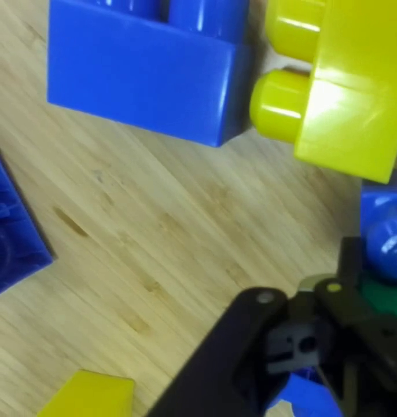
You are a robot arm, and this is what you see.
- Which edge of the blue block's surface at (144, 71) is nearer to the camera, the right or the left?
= Right.
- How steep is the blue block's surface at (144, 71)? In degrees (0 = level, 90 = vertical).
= 1 deg.
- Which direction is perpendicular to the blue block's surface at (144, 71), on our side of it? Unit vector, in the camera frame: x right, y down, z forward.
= (-0.36, 0.34, -0.87)
